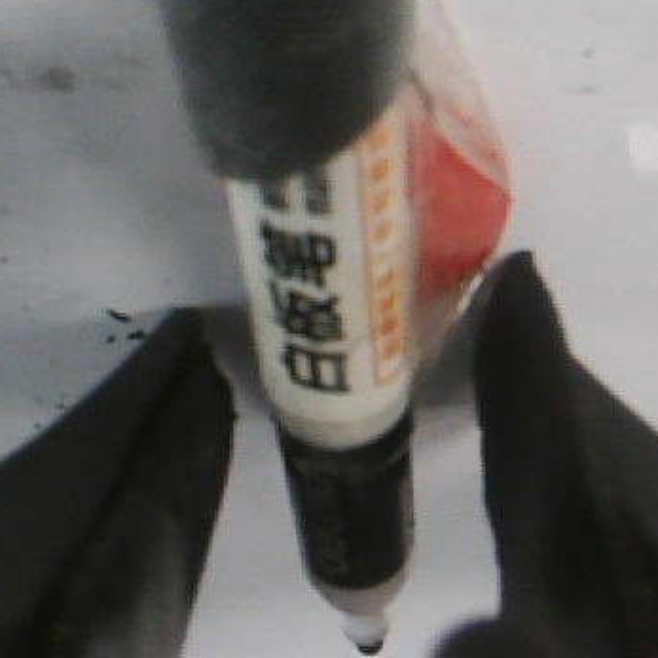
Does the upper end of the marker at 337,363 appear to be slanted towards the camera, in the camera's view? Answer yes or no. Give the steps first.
Ends: upper 321,108; lower 356,654
Axis, lower to upper (right, down, forward): x=-0.05, y=-0.69, z=-0.73
Result: yes

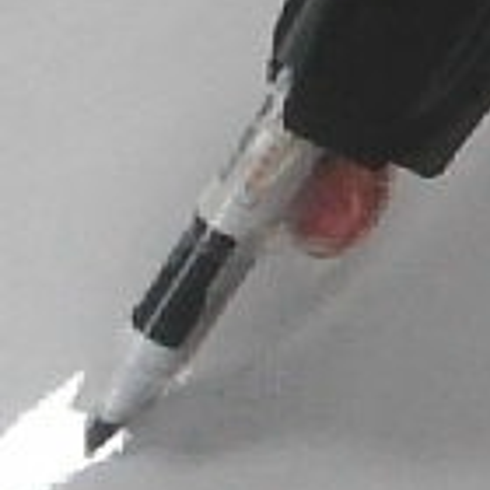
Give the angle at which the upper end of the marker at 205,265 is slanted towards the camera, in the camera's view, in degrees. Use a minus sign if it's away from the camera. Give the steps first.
Ends: upper 312,88; lower 92,454
Axis, lower to upper (right, down, forward): x=0.40, y=-0.76, z=-0.51
Result: 32

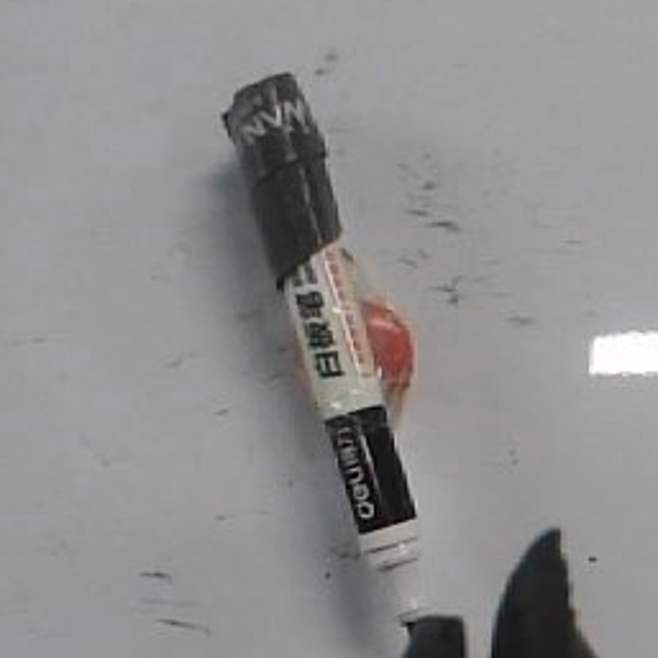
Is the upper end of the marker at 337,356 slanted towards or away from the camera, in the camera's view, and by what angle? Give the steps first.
Ends: upper 257,79; lower 413,622
Axis, lower to upper (right, down, forward): x=-0.27, y=-0.96, z=0.13
Result: 6° away

